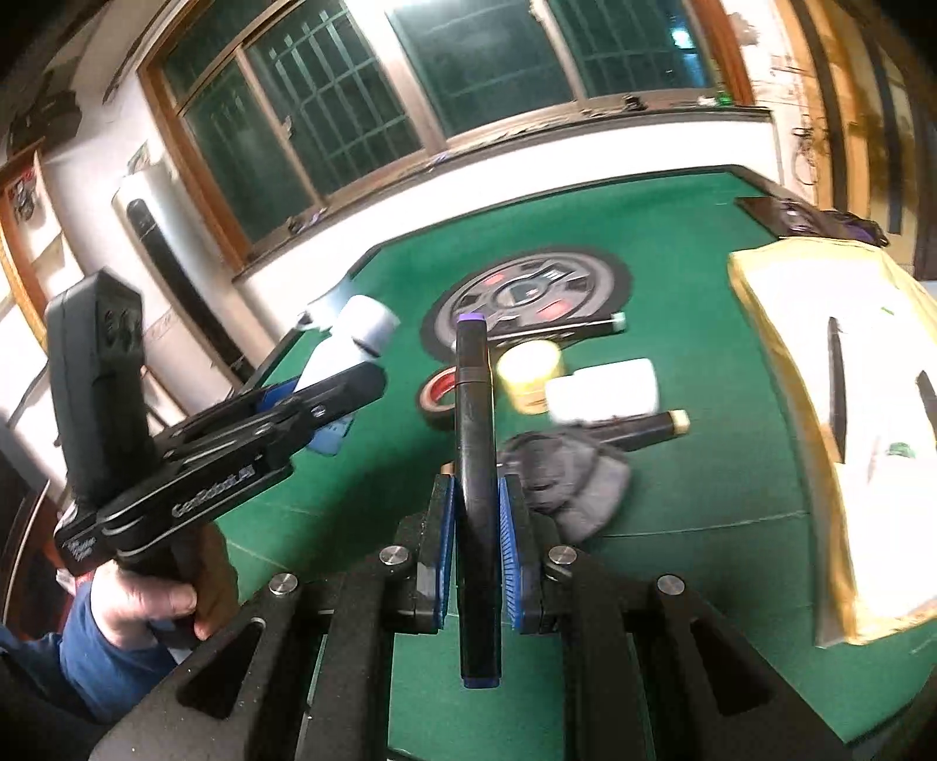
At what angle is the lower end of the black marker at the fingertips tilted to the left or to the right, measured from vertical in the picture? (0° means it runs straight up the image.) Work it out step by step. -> Ends: lower (481,688); upper (472,314)
Result: 1° to the right
